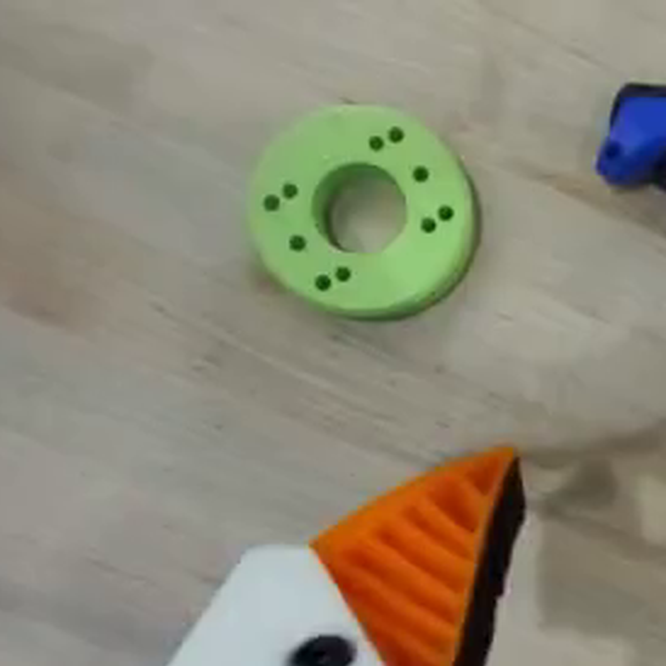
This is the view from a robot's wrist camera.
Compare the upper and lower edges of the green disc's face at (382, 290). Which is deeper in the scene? Upper.
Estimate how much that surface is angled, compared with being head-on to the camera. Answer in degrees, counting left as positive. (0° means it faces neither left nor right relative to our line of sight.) 13
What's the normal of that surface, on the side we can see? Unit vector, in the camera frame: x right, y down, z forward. (-0.27, -0.13, -0.95)
